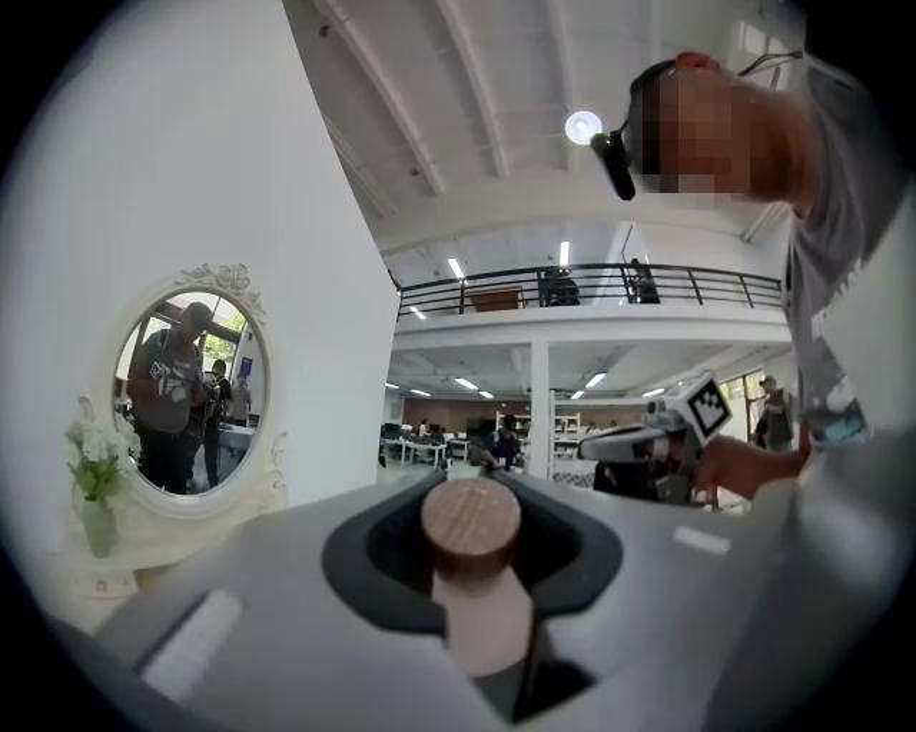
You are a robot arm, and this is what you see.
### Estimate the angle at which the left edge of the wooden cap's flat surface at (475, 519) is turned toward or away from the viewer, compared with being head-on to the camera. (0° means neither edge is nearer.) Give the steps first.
Normal (right, down, forward): x=-0.13, y=-0.89, z=-0.43
Result: 5 deg away

